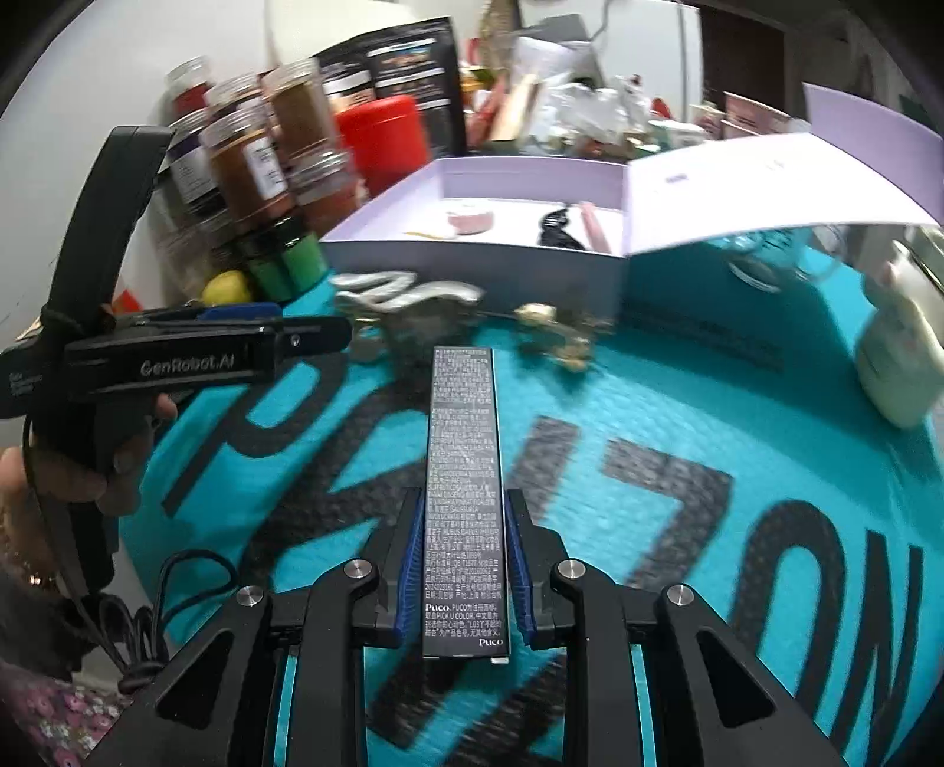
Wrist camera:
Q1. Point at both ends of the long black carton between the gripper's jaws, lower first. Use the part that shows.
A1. x=468, y=660 and x=459, y=347

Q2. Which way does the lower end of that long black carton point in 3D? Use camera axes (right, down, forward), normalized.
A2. x=0.04, y=0.78, z=-0.63

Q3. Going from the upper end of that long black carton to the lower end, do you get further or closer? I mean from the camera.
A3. closer

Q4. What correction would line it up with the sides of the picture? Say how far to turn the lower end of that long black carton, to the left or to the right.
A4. turn it to the left by 2 deg

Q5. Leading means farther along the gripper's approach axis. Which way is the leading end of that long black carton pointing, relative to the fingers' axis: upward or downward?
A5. upward

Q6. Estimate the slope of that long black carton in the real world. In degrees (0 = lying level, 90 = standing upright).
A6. 3 deg

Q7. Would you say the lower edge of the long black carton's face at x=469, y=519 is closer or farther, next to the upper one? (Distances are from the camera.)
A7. closer

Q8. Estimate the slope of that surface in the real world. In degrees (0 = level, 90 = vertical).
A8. 9 deg

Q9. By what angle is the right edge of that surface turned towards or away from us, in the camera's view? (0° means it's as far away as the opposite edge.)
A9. away from us by 1 deg

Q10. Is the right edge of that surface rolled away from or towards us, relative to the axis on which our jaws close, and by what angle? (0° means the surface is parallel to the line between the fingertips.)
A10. 0 deg

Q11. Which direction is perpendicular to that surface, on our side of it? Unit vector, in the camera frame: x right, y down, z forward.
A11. x=0.02, y=-0.63, z=-0.78

